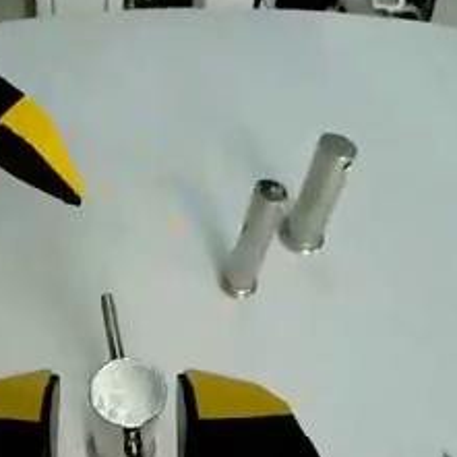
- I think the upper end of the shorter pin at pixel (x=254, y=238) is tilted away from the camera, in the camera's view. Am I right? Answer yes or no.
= No
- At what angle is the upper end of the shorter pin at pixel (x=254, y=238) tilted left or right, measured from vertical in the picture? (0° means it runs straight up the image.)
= Right by 22°
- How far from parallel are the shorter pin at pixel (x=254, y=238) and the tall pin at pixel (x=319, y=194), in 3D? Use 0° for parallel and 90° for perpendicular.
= 3°
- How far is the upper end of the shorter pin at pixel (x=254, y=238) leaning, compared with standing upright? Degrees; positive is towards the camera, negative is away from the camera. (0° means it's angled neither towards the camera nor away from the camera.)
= 1
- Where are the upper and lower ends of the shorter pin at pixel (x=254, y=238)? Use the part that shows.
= (x=276, y=181) and (x=229, y=294)
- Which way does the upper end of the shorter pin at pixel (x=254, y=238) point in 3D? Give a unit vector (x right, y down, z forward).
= x=0.22, y=-0.66, z=-0.71
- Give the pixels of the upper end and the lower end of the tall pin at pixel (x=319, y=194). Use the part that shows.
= (x=341, y=134) and (x=294, y=252)
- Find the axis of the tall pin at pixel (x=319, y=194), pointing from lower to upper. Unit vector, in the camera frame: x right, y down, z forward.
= x=0.19, y=-0.68, z=-0.70
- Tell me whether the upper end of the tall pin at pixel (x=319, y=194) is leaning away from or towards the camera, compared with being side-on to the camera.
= Towards
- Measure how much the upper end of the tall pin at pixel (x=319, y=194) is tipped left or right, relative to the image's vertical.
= Right by 22°
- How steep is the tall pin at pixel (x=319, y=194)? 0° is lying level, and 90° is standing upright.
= 90°
